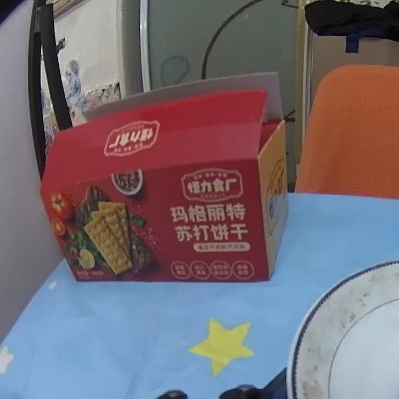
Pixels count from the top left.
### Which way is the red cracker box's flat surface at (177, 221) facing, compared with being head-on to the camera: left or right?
Left.

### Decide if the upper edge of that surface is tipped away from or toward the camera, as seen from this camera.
Toward.

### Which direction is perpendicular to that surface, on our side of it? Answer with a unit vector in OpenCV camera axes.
(-0.34, 0.43, -0.84)

